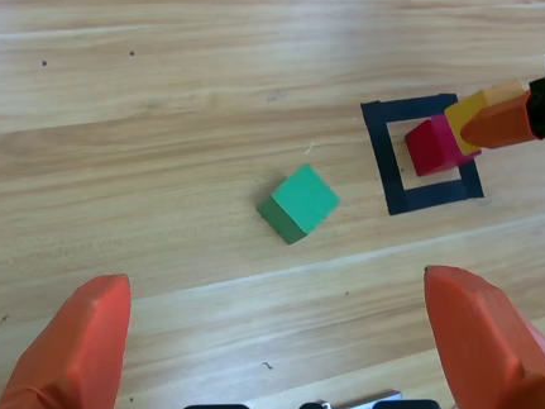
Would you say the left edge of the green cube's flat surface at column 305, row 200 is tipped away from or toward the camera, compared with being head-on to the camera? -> Toward
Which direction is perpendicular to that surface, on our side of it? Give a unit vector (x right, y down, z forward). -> (0.27, -0.26, -0.93)
